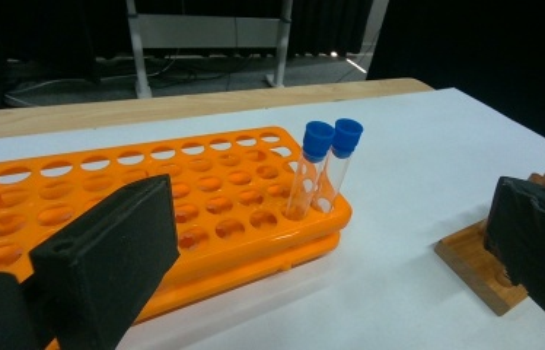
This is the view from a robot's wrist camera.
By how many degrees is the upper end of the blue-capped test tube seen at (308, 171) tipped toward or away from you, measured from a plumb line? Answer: 4 degrees toward.
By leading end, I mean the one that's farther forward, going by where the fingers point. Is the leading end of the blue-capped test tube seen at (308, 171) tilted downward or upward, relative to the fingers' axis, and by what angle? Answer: 64 degrees down.
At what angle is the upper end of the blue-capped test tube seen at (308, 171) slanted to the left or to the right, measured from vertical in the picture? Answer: 17 degrees right.
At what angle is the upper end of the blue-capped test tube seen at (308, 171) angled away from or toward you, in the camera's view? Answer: 43 degrees toward.
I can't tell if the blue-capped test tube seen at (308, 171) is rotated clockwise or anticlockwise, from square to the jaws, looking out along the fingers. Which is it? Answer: Clockwise.
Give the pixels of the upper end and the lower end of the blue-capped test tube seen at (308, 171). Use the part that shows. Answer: (323, 122) and (294, 219)
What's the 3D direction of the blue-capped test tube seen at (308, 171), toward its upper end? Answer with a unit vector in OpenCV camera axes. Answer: x=0.14, y=-0.71, z=-0.69
